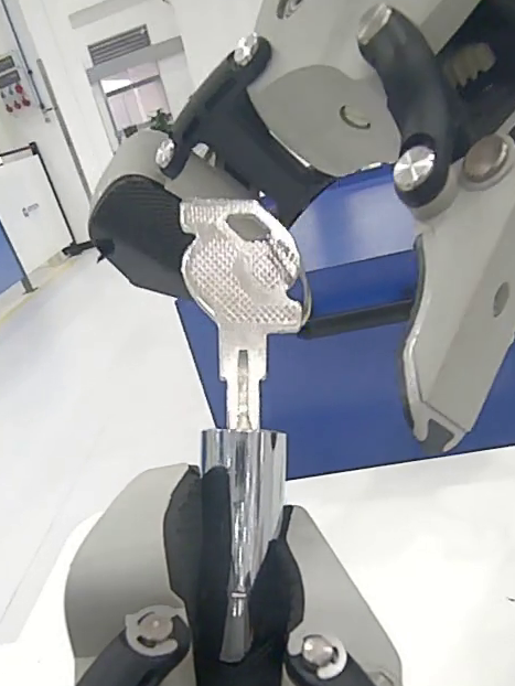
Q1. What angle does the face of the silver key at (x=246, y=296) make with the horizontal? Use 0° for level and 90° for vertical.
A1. 68 deg.

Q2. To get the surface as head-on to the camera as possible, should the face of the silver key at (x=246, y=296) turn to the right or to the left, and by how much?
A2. Turn it left by 2 deg.

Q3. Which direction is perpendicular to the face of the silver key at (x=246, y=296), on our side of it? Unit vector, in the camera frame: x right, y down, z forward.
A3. (0.06, -0.06, -1.00)

